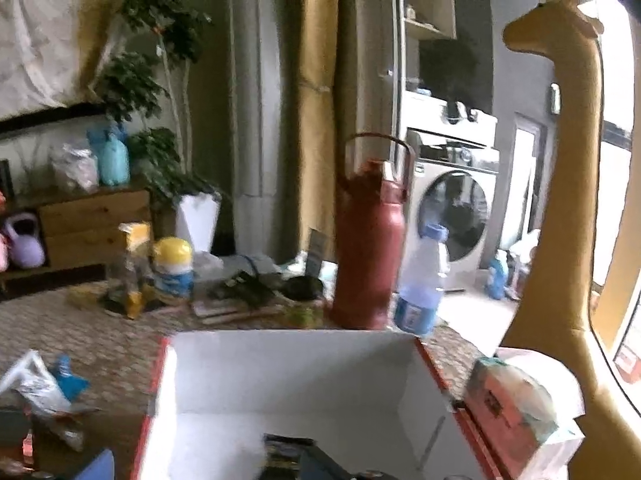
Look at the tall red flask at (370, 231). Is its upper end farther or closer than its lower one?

closer

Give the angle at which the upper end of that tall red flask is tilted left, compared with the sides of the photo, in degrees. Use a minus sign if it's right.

-5

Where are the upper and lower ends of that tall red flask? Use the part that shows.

(376, 133) and (358, 330)

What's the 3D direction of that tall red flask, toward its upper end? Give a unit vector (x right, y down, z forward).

[0.08, -0.98, -0.19]

